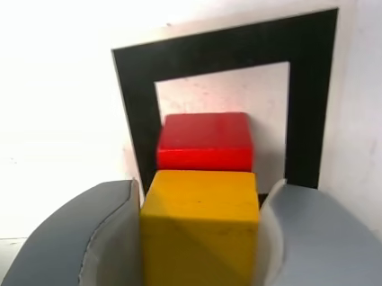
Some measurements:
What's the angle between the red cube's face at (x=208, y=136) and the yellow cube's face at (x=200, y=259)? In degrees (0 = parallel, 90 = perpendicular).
73 degrees
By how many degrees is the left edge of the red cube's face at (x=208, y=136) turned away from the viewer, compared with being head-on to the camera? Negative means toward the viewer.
0
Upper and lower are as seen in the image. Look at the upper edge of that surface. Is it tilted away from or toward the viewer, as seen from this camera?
away
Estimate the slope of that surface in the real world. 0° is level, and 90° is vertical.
88 degrees
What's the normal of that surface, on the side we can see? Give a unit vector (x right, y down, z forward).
x=-0.02, y=-0.89, z=-0.45
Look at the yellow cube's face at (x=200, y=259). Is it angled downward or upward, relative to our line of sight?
down
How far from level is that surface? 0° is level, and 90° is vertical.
16 degrees
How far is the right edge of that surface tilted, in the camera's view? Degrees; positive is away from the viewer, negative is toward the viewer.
-4
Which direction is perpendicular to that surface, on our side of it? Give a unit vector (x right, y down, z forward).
x=-0.08, y=0.16, z=-0.98
